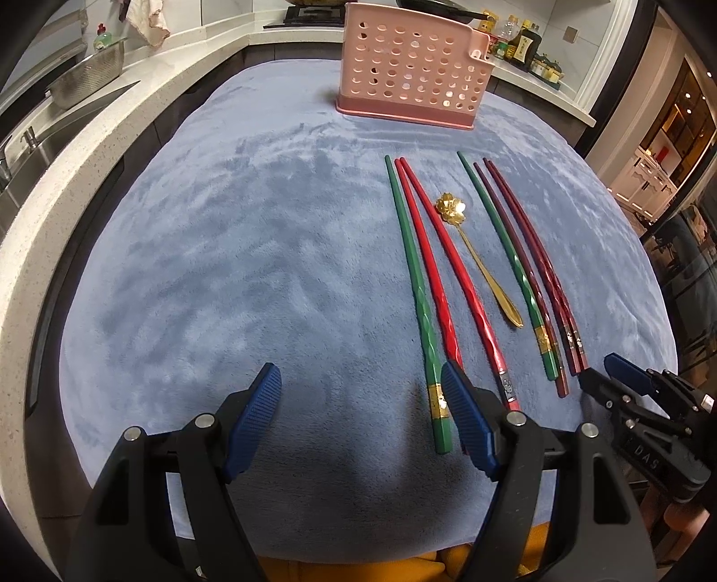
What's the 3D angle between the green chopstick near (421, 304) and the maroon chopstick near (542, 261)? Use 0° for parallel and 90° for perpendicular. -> 2°
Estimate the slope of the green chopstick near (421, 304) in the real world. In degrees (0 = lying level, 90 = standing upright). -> 0°
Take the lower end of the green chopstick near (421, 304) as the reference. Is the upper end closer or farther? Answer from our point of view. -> Farther
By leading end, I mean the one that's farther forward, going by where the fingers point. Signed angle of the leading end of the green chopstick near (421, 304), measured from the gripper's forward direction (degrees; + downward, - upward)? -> -46
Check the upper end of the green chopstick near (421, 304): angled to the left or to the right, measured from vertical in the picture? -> Left
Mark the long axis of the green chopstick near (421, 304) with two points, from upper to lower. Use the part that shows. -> (386, 155) and (443, 454)
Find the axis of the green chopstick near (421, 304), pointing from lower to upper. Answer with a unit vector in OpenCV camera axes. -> [-0.07, -0.88, 0.48]
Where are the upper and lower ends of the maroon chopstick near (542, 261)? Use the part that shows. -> (484, 157) and (580, 373)
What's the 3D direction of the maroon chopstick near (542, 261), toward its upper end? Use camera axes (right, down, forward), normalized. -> [-0.10, -0.88, 0.47]
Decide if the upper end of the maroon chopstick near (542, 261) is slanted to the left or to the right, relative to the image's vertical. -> Left
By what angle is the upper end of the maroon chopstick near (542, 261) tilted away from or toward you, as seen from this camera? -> 27° away
